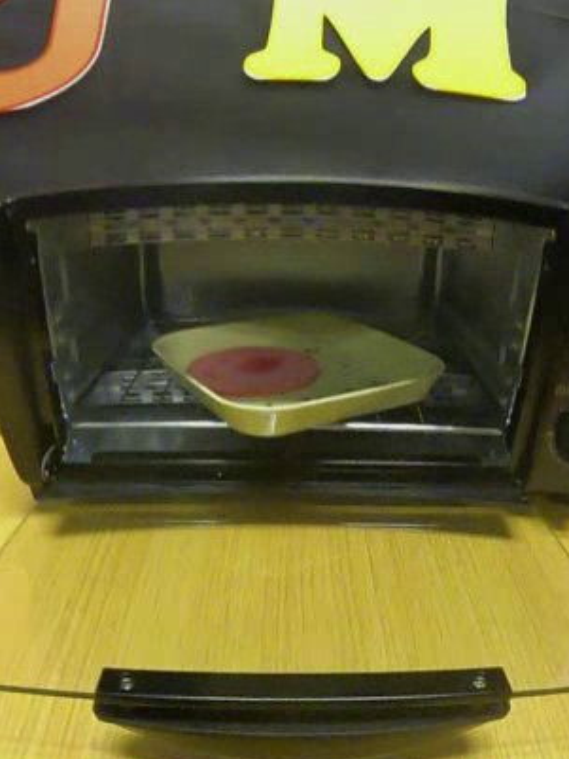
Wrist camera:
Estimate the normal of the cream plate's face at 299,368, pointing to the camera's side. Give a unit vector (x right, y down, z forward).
(-0.06, -0.89, -0.46)
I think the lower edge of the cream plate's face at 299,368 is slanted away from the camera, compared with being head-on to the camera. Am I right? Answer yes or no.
no
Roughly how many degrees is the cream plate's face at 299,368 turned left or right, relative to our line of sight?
left by 6°
